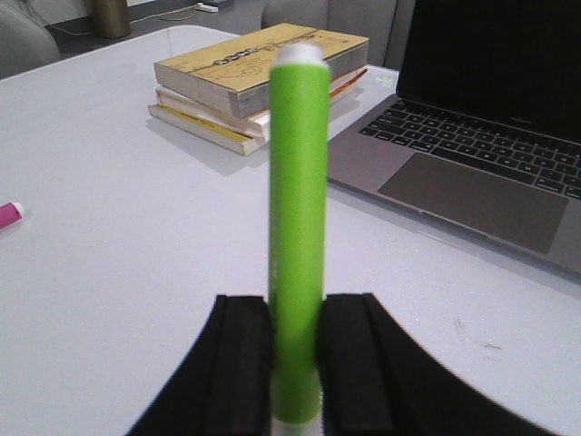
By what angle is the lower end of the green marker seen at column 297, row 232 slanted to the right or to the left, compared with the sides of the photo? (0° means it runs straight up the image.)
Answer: 1° left
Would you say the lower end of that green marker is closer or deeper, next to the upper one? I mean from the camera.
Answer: deeper
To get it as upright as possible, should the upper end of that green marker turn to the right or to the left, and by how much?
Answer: turn it 3° left
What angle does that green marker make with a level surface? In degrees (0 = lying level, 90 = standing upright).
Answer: 64°
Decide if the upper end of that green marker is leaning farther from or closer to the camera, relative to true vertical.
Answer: farther
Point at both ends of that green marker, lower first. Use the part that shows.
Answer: column 292, row 433 and column 301, row 43
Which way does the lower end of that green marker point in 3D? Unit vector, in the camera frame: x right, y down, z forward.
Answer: x=-0.02, y=0.97, z=0.23
